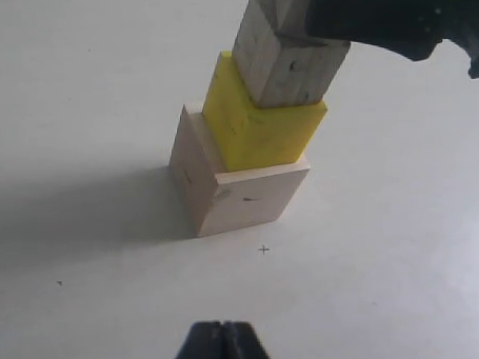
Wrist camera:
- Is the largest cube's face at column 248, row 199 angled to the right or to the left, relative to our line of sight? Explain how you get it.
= Normal (right, down, forward): (0.37, 0.79, -0.48)
Result: right
